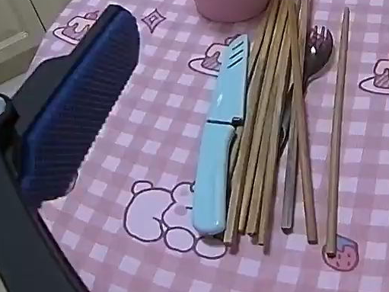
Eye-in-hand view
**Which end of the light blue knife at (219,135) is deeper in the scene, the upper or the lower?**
upper

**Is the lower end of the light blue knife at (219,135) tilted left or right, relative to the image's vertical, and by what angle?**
left by 12 degrees

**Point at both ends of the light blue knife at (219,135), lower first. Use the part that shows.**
(199,234) and (242,34)

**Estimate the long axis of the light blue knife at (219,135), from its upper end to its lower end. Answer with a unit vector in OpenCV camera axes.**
[-0.22, 0.81, -0.54]

